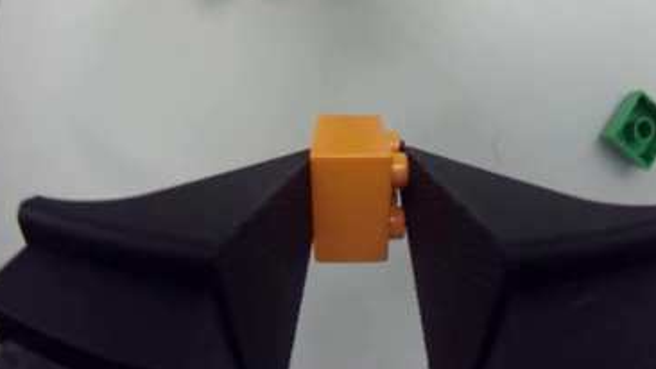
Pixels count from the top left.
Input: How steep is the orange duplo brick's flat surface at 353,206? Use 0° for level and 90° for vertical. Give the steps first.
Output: Normal (right, down, forward): (-0.08, 0.46, -0.89)
Up: (-0.31, 0.13, -0.94)
Result: 23 degrees
